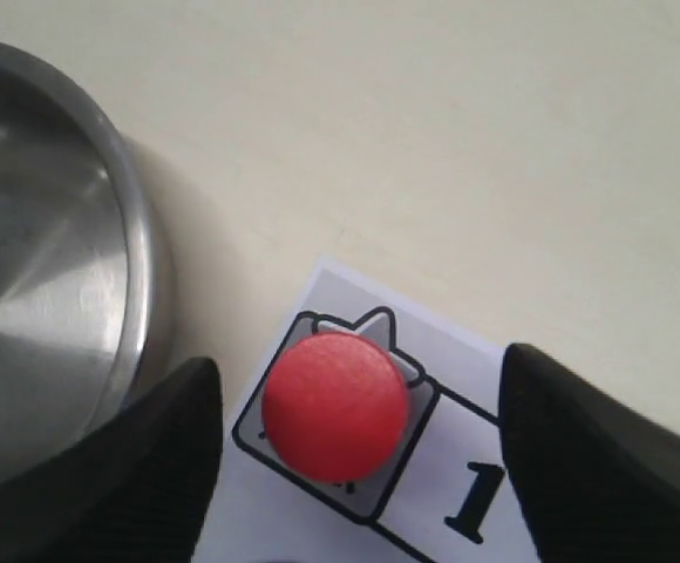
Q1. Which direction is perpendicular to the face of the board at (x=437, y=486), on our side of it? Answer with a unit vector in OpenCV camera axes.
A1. x=-0.15, y=-0.20, z=-0.97

